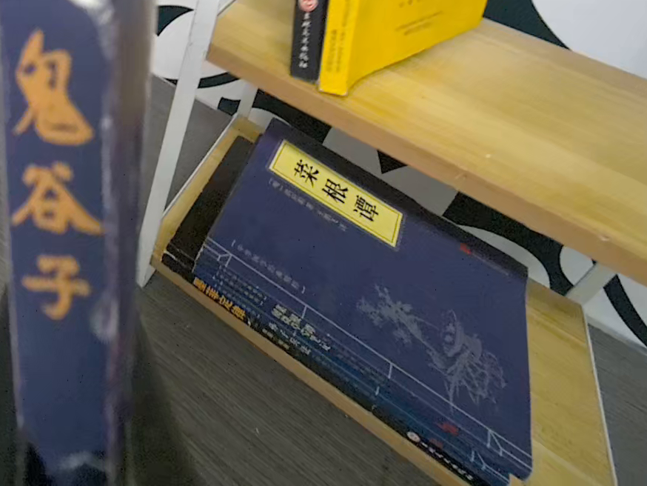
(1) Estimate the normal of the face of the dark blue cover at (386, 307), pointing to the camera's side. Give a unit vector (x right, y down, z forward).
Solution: (0.41, -0.53, -0.74)
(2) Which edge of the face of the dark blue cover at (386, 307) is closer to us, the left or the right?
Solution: The left edge.
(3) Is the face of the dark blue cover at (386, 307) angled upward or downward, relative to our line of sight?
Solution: Upward.
